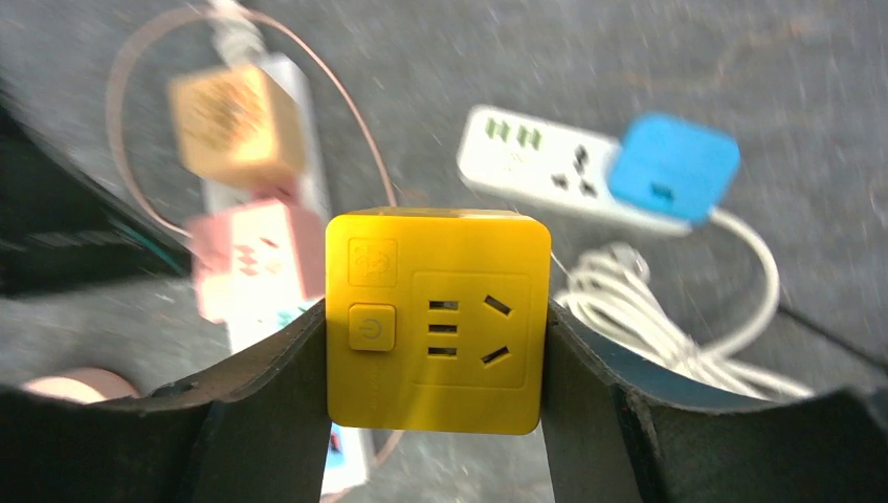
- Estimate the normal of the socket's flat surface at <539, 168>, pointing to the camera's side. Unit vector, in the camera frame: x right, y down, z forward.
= [-0.06, -0.04, -1.00]
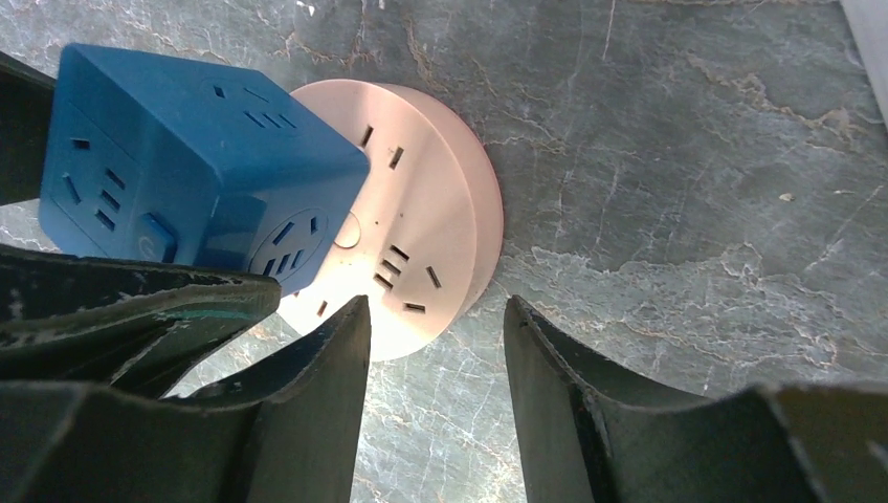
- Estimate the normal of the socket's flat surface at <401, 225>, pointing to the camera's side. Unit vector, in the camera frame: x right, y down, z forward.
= [-0.38, 0.24, -0.89]
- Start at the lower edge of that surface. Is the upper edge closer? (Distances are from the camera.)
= yes
